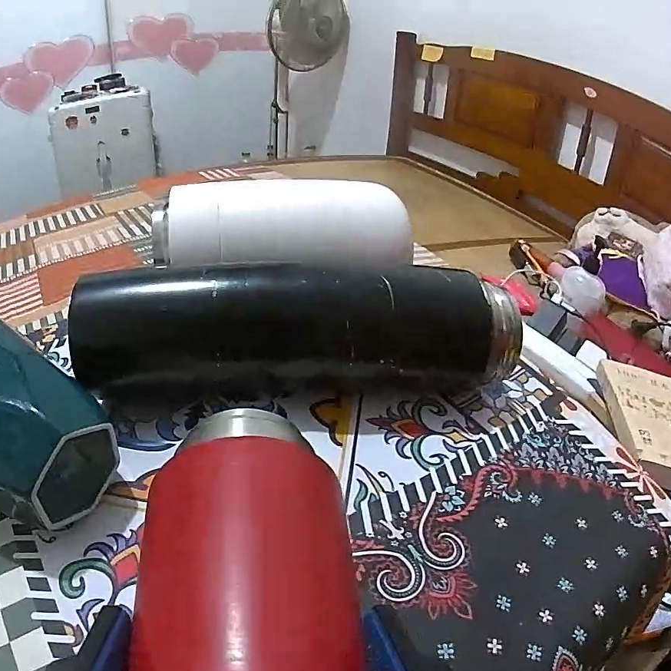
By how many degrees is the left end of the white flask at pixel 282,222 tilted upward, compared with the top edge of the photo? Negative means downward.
0

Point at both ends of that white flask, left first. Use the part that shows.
151,230 and 413,228

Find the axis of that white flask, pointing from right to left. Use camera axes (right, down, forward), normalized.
(-0.98, 0.01, -0.20)

